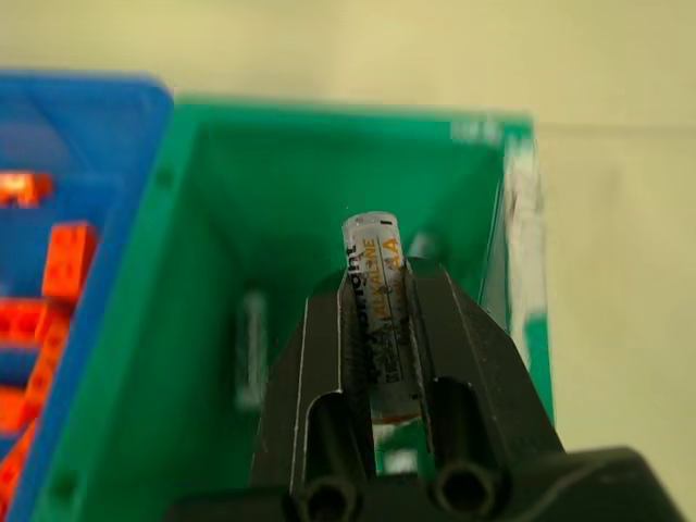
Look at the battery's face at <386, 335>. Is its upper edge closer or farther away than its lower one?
Farther away.
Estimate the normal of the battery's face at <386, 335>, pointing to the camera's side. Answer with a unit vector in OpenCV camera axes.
[-0.04, -0.35, -0.93]
